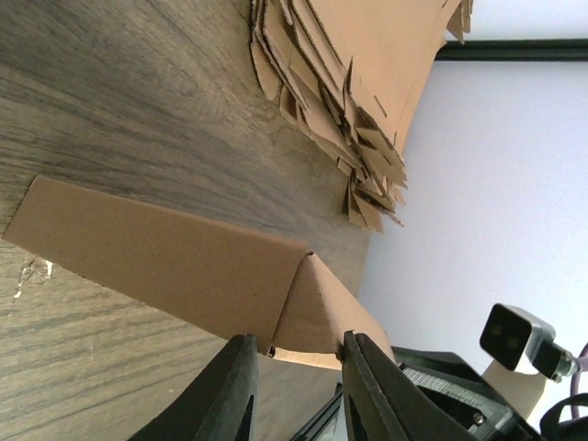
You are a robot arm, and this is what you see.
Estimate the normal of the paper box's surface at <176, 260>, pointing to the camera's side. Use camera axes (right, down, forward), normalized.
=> x=-0.35, y=-0.35, z=-0.87
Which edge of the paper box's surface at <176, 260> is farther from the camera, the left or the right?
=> the left edge
